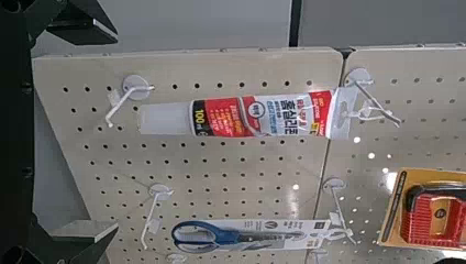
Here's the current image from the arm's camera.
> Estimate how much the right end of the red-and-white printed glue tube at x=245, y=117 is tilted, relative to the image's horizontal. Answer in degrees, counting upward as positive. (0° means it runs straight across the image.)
2
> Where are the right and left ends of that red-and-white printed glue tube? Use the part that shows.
x=356, y=113 and x=139, y=121
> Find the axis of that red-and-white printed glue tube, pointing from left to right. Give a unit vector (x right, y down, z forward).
(1.00, -0.04, -0.01)
